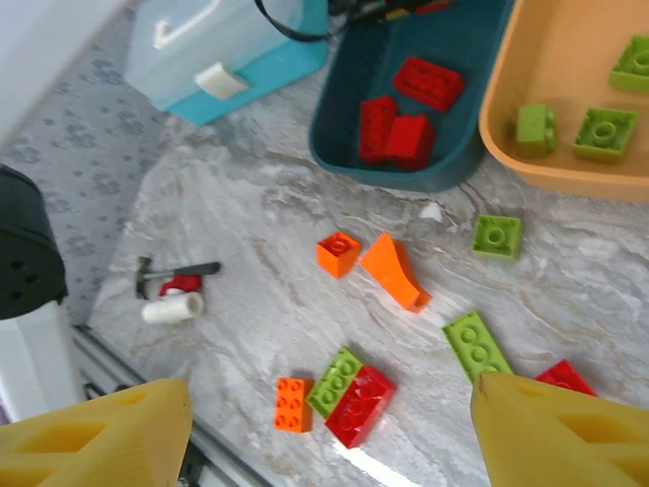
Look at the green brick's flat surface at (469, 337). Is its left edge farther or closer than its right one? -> farther
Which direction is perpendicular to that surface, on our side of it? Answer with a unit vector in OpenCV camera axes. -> x=-0.61, y=-0.26, z=-0.75
